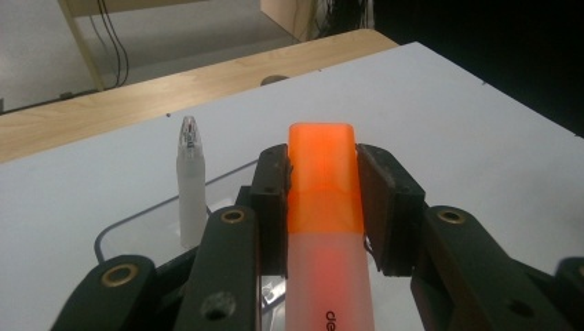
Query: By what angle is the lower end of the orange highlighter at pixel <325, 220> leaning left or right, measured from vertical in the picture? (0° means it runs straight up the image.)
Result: Right by 2 degrees
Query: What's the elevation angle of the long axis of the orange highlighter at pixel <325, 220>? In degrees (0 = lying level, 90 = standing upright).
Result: 6 degrees
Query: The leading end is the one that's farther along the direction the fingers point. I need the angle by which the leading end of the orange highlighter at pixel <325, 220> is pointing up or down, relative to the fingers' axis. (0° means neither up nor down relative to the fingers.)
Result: Up by 37 degrees
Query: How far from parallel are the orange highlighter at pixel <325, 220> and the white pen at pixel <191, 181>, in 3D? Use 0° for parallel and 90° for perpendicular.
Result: 50 degrees
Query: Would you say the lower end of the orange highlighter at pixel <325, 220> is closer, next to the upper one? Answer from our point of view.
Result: Yes
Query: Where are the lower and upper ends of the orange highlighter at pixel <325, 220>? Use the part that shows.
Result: <329, 330> and <321, 122>
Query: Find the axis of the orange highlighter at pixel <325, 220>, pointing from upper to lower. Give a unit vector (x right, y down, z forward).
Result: x=-0.03, y=0.82, z=-0.58
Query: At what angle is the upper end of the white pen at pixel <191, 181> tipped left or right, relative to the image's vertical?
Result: Left by 2 degrees
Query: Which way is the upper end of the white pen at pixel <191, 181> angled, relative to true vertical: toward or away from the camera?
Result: Away
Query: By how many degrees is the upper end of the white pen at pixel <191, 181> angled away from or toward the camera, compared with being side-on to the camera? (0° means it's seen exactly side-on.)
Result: Toward by 19 degrees
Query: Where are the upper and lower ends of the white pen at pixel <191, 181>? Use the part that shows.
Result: <188, 116> and <193, 248>
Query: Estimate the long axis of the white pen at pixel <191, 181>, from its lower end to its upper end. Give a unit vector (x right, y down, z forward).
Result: x=0.05, y=-0.96, z=-0.26
